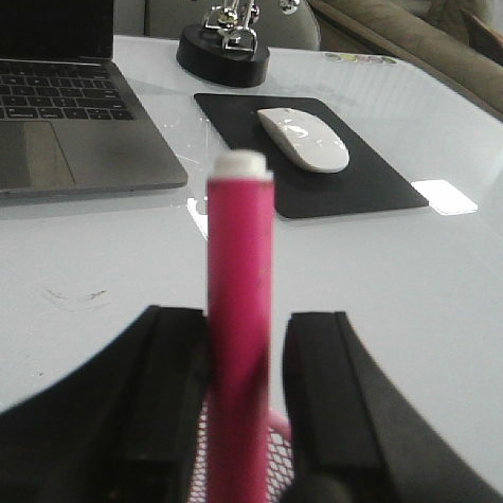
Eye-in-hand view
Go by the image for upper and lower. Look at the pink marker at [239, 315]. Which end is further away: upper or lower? Lower.
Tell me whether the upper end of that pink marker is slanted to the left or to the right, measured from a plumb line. Left.
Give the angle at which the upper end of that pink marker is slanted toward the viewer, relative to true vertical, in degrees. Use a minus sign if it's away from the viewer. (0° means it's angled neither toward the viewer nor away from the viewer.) -23
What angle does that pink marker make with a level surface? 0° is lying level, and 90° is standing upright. 61 degrees.
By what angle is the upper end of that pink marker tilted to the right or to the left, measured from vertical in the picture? Right by 1 degree.
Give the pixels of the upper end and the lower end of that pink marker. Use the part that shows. [242, 150] and [237, 502]
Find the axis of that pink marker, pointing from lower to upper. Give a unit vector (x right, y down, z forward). [0.02, -0.97, -0.25]
